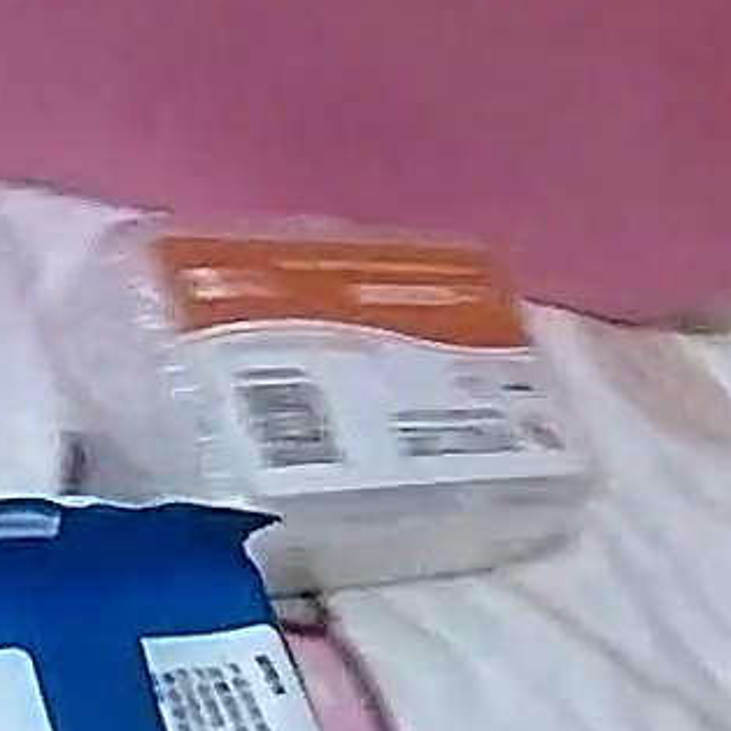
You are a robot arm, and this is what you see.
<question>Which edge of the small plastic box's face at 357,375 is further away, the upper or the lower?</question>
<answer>the upper edge</answer>
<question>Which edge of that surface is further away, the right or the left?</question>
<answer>the right edge</answer>
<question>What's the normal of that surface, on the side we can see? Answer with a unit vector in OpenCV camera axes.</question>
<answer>[0.57, -0.52, -0.63]</answer>
